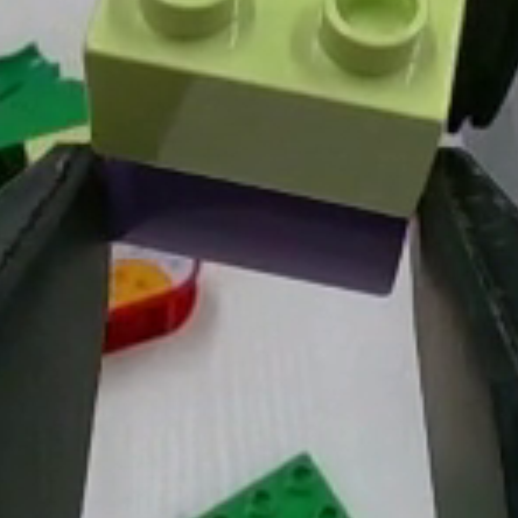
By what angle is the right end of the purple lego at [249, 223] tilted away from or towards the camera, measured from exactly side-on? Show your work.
Ends: right [401, 255]; left [96, 190]
Axis, left to right (right, down, forward): x=0.98, y=0.21, z=0.08
Result: 4 degrees away
